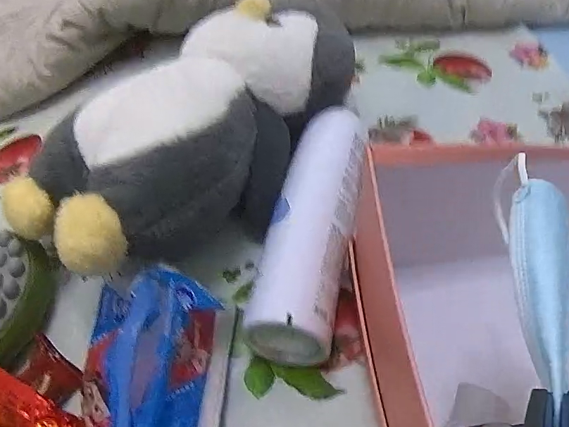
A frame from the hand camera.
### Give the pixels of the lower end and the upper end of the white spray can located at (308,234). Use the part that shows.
(282,365) and (345,106)

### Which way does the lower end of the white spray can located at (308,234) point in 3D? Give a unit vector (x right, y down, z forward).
(-0.22, 0.74, -0.63)

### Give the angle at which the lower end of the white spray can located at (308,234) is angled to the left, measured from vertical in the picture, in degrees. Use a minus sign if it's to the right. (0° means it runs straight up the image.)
14

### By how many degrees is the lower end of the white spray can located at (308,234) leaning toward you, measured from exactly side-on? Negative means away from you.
40

